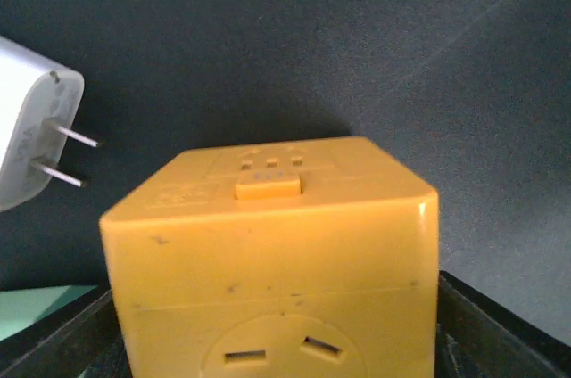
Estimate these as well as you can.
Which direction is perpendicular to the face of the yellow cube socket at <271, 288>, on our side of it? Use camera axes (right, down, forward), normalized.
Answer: x=0.00, y=0.28, z=-0.96
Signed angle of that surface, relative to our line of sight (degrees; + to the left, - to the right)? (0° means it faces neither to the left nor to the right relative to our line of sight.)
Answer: 2
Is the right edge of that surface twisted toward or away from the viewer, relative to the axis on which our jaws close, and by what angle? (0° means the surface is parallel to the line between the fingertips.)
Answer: 1° away
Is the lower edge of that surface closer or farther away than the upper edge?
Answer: farther away
